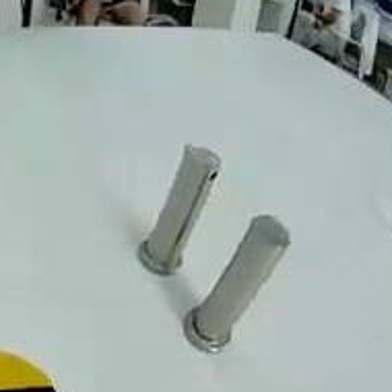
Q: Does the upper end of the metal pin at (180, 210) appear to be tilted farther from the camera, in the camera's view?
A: no
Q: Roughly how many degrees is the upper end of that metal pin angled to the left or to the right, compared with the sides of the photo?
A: right by 23°
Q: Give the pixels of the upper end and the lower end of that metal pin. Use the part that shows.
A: (204, 148) and (152, 270)
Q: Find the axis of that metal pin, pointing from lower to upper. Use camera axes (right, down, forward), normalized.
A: (0.36, -0.81, -0.47)
